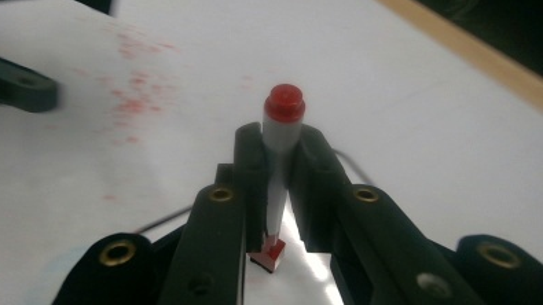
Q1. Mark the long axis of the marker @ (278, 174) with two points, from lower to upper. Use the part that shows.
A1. (270, 271) and (286, 84)

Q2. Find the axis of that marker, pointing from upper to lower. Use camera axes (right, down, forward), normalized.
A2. (-0.05, 0.79, 0.61)

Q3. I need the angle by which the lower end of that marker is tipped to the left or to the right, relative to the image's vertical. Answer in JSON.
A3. {"direction": "left", "degrees": 5}

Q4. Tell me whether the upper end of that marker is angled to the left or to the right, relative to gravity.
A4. Left

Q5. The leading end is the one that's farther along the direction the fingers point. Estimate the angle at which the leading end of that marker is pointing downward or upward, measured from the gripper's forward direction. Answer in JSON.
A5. {"direction": "down", "degrees": 73}

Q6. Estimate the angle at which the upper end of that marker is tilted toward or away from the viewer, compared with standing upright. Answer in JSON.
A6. {"direction": "away", "degrees": 14}

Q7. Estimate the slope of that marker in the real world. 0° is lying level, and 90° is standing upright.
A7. 72 degrees

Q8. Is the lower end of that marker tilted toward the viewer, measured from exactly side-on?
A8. No

